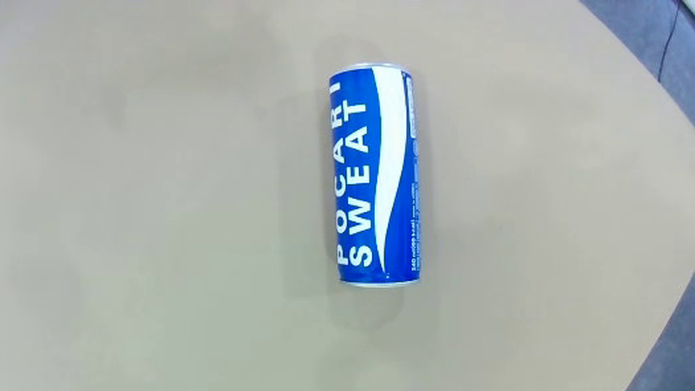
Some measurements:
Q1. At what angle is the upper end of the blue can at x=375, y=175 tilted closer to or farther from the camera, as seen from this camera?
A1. 6° farther from the camera.

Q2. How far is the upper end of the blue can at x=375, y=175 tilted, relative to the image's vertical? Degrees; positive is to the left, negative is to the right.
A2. 2

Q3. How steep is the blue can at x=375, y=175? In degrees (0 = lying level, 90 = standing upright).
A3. 0°.

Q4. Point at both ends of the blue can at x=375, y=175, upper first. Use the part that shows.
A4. x=369, y=64 and x=377, y=286

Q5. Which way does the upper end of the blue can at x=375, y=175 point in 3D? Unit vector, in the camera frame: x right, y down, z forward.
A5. x=-0.02, y=-1.00, z=0.05

